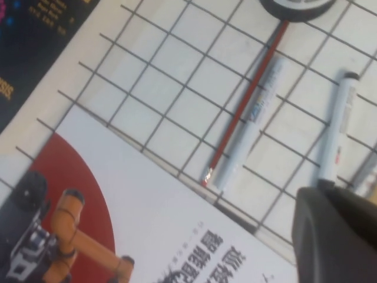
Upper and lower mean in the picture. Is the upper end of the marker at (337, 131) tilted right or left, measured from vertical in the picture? Right
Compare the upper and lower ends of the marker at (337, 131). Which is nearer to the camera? The lower end
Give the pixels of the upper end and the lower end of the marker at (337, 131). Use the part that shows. (351, 72) and (324, 188)
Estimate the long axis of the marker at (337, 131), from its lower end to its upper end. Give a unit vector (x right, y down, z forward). [0.25, -0.96, 0.09]
